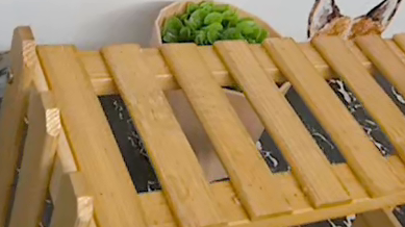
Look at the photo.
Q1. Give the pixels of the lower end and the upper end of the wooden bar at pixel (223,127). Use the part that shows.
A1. (275,220) and (173,38)

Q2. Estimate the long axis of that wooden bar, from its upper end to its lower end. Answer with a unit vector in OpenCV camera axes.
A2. x=0.41, y=0.70, z=-0.59

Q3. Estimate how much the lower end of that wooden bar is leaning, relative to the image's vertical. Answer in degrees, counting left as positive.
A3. -29

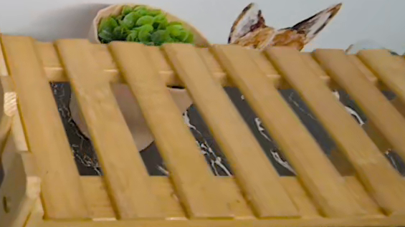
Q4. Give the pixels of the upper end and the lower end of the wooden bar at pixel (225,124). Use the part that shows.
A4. (173,39) and (283,218)

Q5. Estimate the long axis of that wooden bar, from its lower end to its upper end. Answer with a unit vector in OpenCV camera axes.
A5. x=-0.41, y=-0.76, z=0.50

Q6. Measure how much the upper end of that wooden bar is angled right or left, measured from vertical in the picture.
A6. left by 32 deg

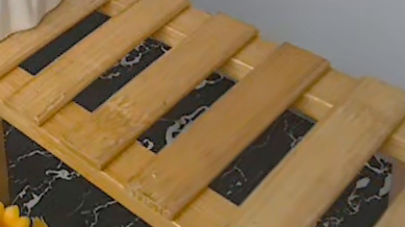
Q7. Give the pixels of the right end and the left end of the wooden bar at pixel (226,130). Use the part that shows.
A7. (312,48) and (144,208)

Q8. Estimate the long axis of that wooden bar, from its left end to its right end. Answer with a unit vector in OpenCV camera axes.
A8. x=0.58, y=-0.52, z=0.63

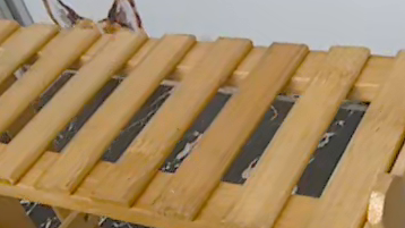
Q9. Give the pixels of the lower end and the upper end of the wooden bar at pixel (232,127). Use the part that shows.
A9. (167,220) and (295,38)

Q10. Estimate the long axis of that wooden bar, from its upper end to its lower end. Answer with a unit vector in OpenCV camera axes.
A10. x=-0.51, y=0.64, z=-0.57

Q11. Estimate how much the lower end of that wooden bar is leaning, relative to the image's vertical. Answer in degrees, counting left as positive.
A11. 35

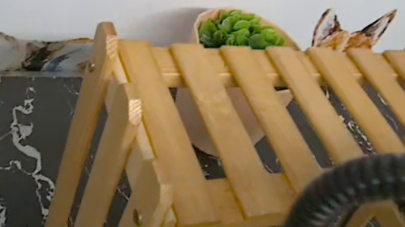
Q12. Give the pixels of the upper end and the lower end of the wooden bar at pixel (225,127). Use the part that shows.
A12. (187,39) and (264,219)

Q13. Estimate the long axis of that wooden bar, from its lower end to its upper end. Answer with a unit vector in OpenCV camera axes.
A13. x=-0.32, y=-0.74, z=0.59

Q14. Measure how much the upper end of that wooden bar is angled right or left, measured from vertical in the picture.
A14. left by 23 deg

